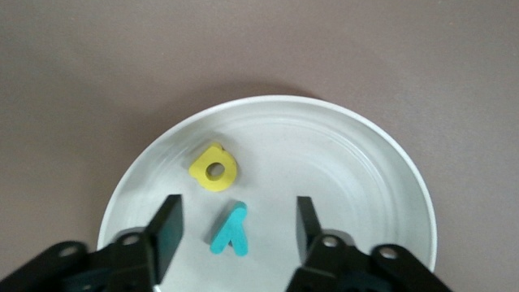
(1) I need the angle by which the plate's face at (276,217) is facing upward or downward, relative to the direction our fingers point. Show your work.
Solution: Normal (right, down, forward): x=0.07, y=0.31, z=-0.95
Fingers: x=0.00, y=-0.26, z=0.96
Result: Downward by 3 deg
